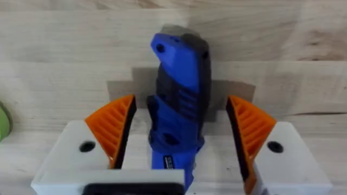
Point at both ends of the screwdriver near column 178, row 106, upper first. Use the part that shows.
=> column 186, row 26 and column 169, row 191
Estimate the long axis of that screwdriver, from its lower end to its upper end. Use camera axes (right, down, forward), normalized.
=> x=0.08, y=-0.89, z=-0.45
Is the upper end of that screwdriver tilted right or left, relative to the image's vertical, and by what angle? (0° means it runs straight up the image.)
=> Right by 6 deg
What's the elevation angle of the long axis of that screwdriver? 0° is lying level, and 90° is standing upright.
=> 5 deg
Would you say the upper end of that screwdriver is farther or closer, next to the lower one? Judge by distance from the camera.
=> Closer
